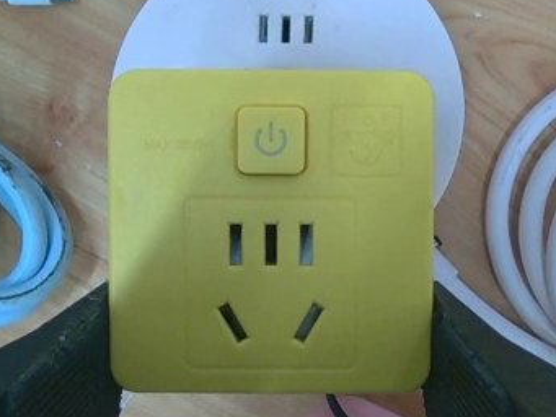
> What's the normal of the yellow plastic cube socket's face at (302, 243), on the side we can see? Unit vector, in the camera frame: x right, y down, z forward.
[-0.05, 0.06, -1.00]
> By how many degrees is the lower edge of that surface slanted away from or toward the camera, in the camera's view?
6 degrees away.
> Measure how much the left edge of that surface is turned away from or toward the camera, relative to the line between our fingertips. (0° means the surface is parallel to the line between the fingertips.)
0 degrees.
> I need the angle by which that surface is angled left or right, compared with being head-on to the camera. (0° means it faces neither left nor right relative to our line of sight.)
1 degree left.
